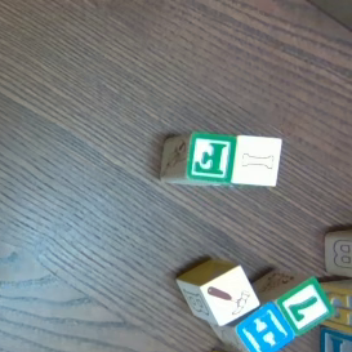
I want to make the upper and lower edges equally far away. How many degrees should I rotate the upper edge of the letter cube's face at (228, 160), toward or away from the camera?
turn it toward the camera by 6 degrees
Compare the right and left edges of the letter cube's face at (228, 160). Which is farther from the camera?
right
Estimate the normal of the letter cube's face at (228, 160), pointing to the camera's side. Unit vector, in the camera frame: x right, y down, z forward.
[0.50, -0.06, -0.86]
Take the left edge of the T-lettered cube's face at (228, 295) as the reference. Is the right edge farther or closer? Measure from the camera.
farther
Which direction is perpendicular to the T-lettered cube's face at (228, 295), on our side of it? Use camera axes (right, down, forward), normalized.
[0.49, -0.09, -0.87]
